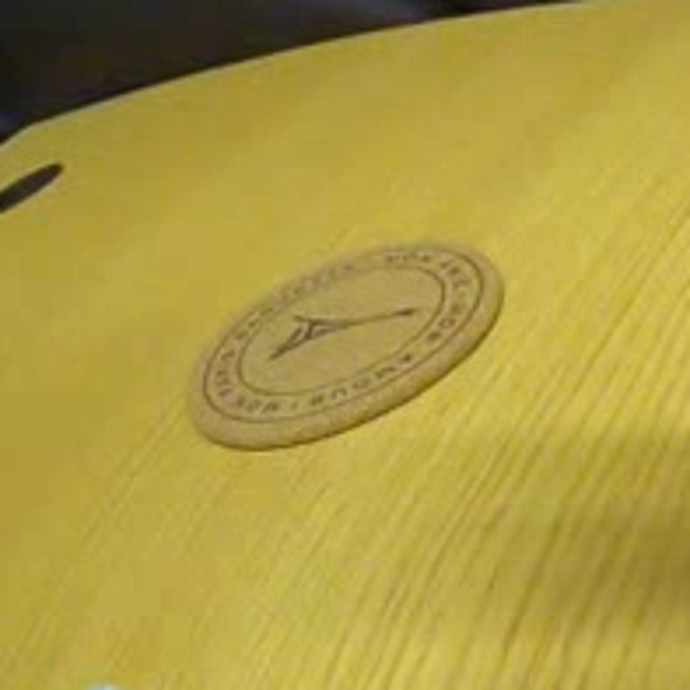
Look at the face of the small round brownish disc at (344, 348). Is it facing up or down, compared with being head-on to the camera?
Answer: Up
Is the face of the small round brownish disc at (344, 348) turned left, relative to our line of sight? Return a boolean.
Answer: True
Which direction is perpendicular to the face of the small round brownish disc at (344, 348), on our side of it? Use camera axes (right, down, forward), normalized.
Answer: (-0.36, -0.78, -0.51)
